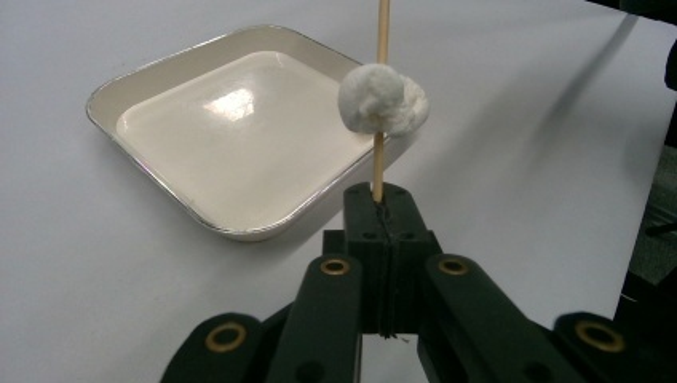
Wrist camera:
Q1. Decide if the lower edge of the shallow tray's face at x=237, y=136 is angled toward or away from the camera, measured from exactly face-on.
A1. Toward.

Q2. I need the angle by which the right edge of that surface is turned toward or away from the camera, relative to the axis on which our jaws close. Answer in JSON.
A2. {"direction": "away", "degrees": 4}

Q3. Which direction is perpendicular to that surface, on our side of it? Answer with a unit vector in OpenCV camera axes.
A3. x=0.07, y=-0.64, z=-0.77

